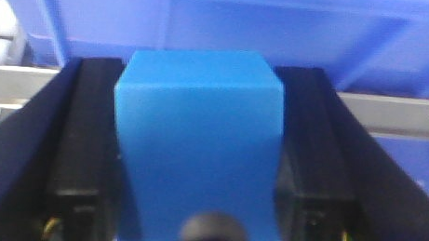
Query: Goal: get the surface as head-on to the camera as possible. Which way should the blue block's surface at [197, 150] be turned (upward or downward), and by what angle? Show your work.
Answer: Normal (right, down, forward): (0.06, 0.44, -0.90)
Result: turn it 29 degrees upward
